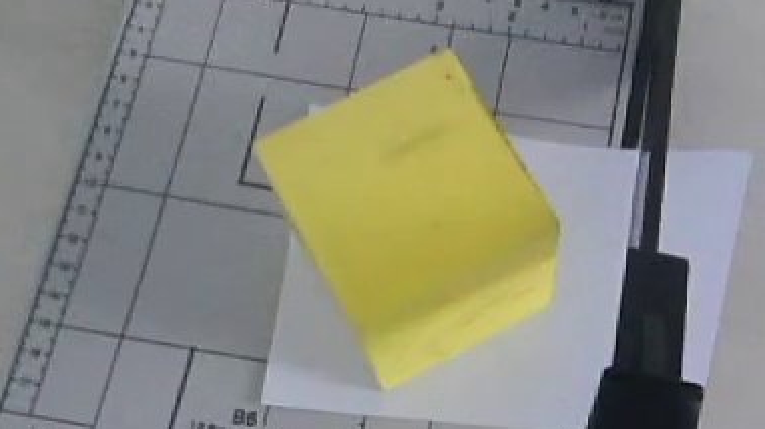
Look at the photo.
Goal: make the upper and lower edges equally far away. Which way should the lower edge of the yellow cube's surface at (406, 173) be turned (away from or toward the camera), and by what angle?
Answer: Turn it 28° away from the camera.
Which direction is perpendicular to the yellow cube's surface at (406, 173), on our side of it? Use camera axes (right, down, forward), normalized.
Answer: x=-0.13, y=-0.43, z=-0.89
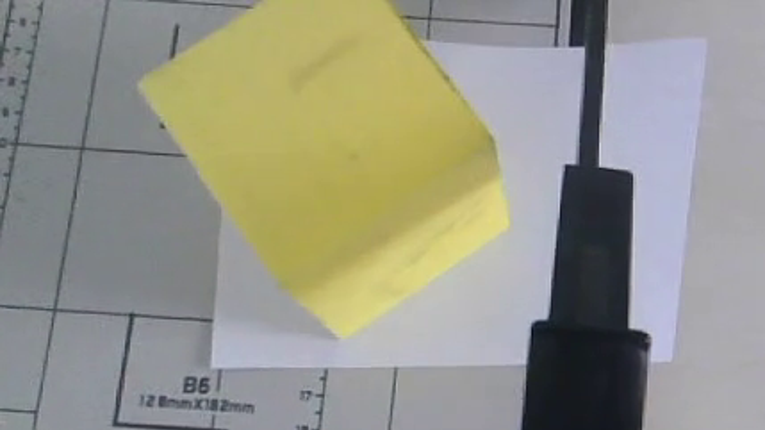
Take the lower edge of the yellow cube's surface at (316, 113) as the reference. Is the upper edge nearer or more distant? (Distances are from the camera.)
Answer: More distant.
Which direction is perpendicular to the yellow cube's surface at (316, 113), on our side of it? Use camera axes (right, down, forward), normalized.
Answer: x=-0.21, y=-0.31, z=-0.93
